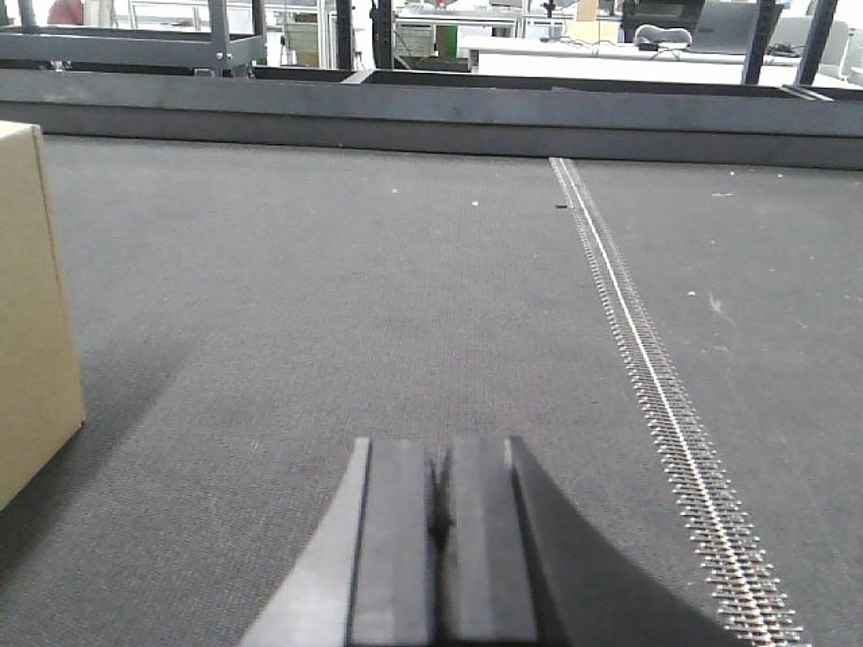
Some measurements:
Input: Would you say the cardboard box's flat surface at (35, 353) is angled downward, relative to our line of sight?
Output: Yes.
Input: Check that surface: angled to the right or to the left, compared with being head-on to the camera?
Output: Right.
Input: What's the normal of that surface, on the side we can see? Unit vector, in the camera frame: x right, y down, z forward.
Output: [1.00, 0.09, -0.03]
